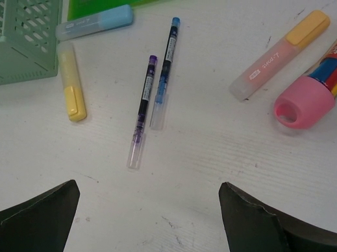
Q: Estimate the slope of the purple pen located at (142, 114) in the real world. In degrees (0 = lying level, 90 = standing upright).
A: 3 degrees.
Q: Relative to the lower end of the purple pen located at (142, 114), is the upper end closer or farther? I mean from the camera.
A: Farther.
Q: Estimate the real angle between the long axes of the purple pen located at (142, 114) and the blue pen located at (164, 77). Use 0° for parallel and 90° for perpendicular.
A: 1 degree.
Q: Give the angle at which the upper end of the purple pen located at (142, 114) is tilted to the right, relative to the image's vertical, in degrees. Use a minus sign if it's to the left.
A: 11
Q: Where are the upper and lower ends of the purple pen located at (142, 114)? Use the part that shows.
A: (153, 55) and (132, 169)
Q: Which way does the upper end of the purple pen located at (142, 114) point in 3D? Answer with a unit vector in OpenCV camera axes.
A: [0.18, -0.97, 0.17]
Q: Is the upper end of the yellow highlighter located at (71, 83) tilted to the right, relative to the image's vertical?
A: No.
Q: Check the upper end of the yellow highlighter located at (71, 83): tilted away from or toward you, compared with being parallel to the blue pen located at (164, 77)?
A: Away.
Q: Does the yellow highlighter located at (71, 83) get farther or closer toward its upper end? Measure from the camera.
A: Farther.
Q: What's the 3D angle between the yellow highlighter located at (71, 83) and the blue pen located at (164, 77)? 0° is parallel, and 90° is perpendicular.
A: 29 degrees.
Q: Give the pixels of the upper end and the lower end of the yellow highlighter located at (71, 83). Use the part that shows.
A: (64, 41) and (78, 121)
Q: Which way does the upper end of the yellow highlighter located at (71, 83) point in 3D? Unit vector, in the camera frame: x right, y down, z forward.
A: [-0.27, -0.89, 0.37]
